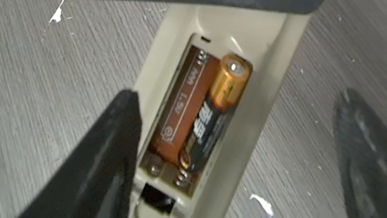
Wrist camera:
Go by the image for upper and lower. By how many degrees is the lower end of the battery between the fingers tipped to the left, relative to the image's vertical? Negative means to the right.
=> 26
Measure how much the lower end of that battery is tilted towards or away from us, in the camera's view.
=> 34° away from us
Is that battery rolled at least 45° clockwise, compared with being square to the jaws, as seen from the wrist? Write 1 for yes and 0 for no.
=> 0
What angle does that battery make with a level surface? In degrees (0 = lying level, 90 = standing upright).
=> 33°
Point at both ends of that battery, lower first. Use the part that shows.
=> (186, 172) and (241, 58)
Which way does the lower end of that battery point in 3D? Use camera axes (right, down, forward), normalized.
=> x=-0.39, y=0.73, z=0.56
